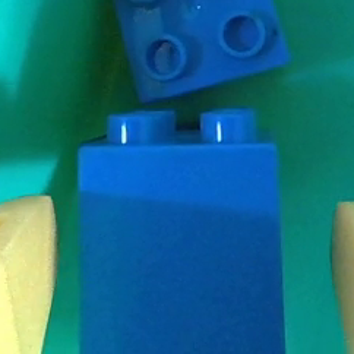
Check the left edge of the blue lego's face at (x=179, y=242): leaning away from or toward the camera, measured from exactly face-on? Away from the camera
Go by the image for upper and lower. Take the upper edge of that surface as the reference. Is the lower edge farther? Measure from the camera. Yep
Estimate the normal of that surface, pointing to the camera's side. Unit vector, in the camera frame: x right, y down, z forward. [-0.18, 0.16, -0.97]
